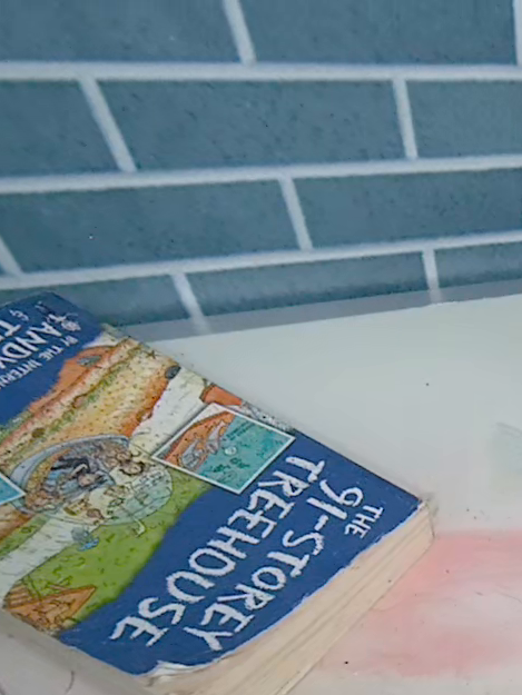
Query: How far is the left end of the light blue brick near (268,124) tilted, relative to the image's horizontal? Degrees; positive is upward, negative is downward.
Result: -1
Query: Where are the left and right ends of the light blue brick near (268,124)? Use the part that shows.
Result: (118,128) and (399,121)
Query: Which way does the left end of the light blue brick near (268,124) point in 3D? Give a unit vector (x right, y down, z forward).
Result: [-0.97, 0.25, 0.03]
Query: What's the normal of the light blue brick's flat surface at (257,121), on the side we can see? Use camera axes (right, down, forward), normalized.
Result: [0.14, 0.61, -0.78]
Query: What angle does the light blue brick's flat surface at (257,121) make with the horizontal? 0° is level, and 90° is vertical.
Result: 90 degrees
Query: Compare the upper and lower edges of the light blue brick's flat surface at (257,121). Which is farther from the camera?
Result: lower
